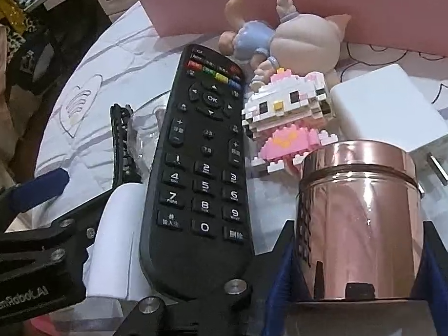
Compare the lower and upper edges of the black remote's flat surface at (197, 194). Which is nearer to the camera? The lower edge.
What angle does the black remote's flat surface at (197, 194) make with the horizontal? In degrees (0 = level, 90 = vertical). 46°.
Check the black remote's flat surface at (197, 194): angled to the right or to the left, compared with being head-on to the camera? To the right.
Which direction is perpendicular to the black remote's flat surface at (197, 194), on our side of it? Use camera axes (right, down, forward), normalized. x=0.35, y=-0.61, z=-0.71
